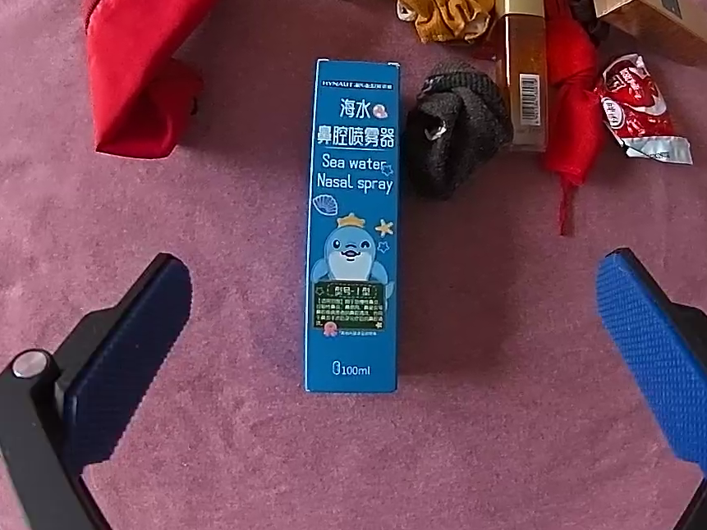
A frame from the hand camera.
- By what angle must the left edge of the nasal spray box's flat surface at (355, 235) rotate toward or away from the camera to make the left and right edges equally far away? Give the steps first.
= Normal (right, down, forward): x=0.06, y=0.00, z=-1.00
Result: turn it 4° away from the camera
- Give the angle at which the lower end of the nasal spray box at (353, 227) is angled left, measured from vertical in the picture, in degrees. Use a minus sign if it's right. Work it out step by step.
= Ends: lower (350, 393); upper (360, 60)
Result: 2
